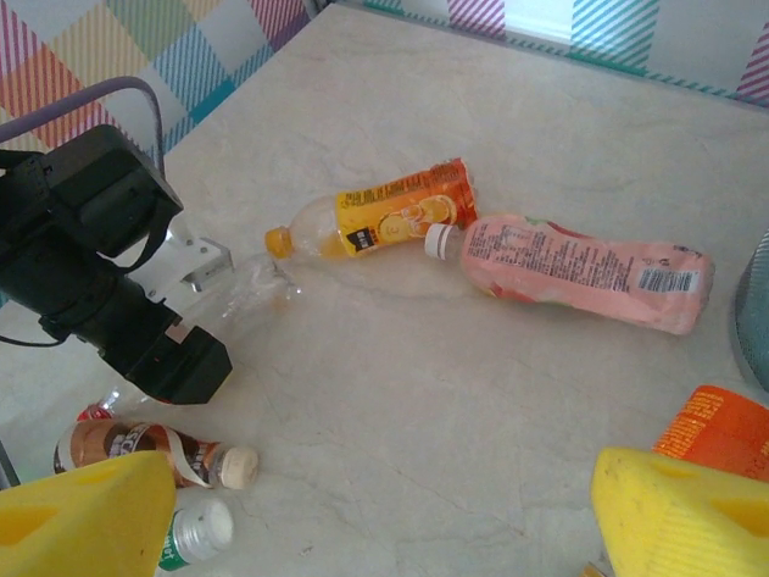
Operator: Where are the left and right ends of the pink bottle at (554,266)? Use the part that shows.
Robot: (425,238) and (707,299)
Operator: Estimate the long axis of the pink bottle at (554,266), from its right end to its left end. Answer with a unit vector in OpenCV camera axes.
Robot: (-0.88, -0.24, 0.40)
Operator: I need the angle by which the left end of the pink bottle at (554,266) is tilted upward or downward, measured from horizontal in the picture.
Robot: Up by 12 deg
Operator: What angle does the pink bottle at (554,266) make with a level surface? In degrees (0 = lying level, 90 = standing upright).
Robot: 1 deg
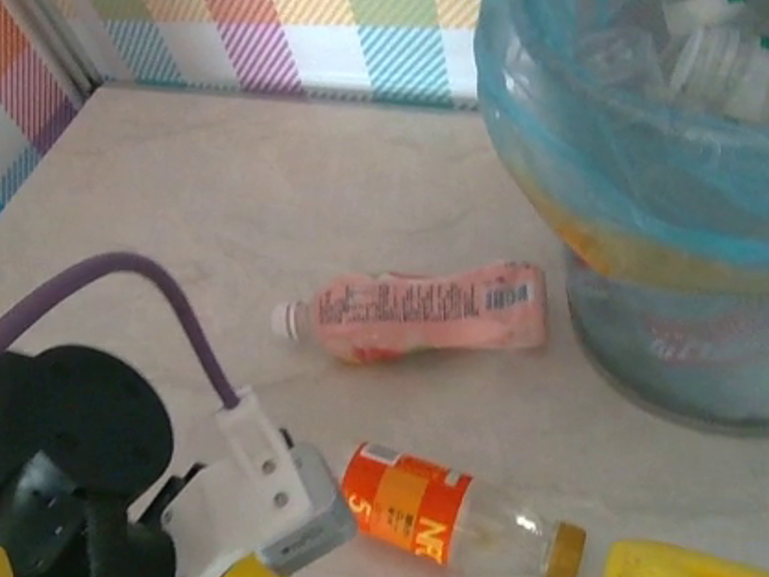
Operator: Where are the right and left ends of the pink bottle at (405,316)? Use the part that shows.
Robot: (546,310) and (272,322)
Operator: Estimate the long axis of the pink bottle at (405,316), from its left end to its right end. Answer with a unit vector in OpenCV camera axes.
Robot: (0.98, -0.05, -0.20)
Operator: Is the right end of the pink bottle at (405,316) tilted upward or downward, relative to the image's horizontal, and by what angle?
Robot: Up by 2 deg
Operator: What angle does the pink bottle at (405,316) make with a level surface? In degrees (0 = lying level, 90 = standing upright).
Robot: 0 deg
